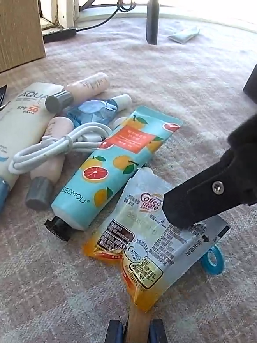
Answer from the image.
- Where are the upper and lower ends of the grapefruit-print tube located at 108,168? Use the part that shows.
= 167,107 and 55,235
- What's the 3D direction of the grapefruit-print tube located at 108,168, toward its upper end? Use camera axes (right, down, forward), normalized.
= x=0.53, y=-0.66, z=0.53
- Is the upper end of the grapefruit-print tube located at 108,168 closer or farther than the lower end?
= Farther
